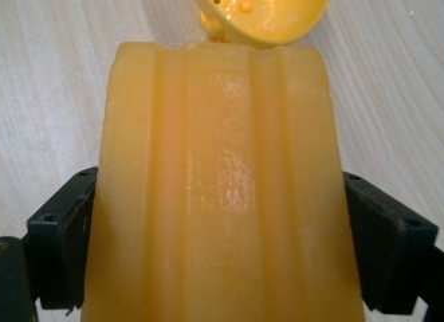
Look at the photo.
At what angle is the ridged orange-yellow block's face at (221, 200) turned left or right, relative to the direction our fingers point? 0 degrees
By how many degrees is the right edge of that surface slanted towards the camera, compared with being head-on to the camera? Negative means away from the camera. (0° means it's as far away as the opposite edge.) -8
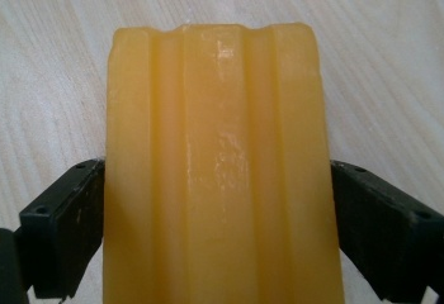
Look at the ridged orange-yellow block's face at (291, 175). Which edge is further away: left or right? Right
